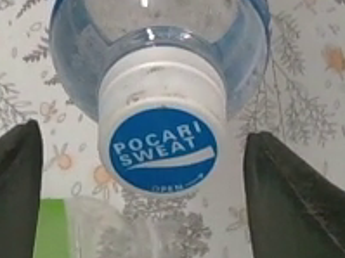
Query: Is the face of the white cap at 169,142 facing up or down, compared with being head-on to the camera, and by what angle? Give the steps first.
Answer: Normal (right, down, forward): x=0.01, y=0.58, z=-0.81
Result: Down by 37 degrees
